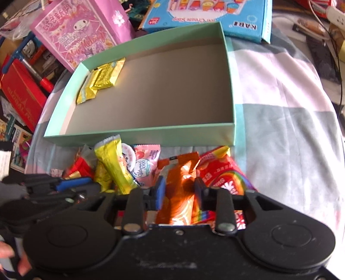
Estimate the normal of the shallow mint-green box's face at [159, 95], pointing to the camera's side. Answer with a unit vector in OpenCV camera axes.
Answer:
(-0.32, -0.39, -0.86)
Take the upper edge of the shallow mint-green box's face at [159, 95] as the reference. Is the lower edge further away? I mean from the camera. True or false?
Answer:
false
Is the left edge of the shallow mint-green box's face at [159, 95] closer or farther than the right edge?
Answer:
farther
